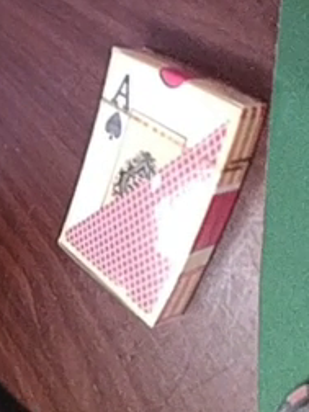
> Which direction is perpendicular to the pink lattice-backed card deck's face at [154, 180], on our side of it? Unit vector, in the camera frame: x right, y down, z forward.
(-0.60, 0.13, -0.79)
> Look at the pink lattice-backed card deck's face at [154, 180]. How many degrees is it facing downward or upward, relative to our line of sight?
down by 8 degrees
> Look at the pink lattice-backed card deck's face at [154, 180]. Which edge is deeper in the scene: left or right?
left
